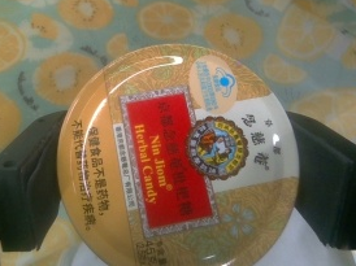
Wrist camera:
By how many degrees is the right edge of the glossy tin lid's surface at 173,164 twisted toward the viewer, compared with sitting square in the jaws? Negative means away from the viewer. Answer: -2
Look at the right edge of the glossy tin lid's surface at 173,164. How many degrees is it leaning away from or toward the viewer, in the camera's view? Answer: 8° away from the viewer
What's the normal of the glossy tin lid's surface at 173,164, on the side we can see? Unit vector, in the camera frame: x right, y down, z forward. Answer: [0.15, -0.12, -0.98]
